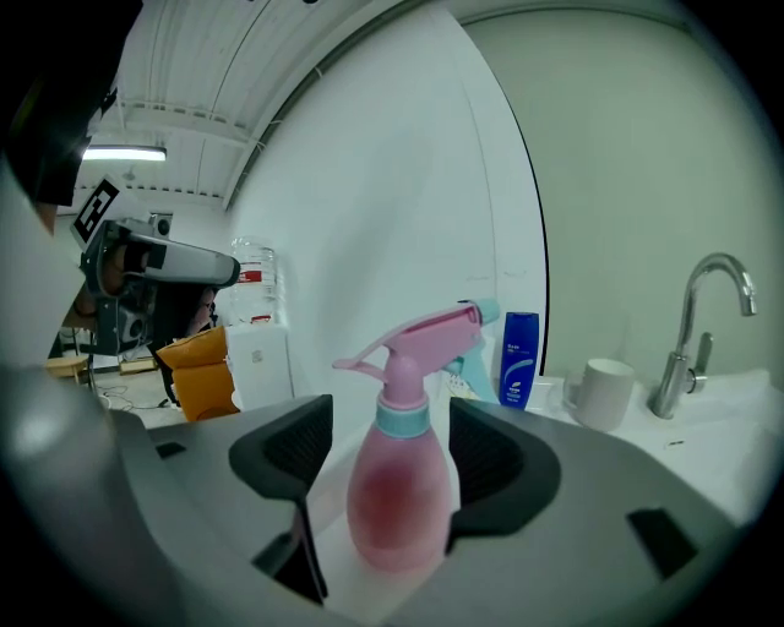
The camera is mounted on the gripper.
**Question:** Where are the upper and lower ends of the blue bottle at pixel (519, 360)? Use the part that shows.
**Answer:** (523, 312) and (511, 407)

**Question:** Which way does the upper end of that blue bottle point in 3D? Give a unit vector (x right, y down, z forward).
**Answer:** [-0.03, -0.99, -0.10]

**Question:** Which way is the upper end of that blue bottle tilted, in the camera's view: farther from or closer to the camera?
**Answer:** closer

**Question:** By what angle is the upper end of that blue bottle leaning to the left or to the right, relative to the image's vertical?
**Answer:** right by 7°

